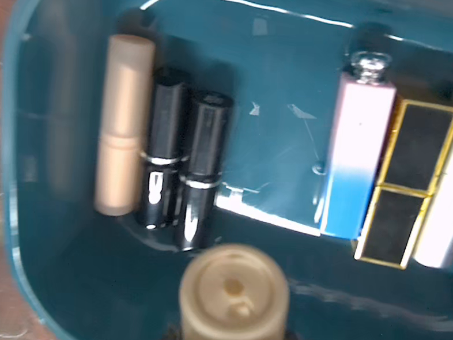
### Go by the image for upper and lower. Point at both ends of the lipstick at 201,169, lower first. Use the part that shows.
187,251 and 214,92

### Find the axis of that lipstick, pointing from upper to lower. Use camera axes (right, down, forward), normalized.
(-0.18, 0.87, 0.46)

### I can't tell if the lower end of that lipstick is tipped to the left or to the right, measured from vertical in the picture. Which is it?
Left

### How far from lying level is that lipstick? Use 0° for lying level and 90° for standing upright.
1 degree

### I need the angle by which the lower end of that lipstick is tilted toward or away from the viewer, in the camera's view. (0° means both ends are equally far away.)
29 degrees away

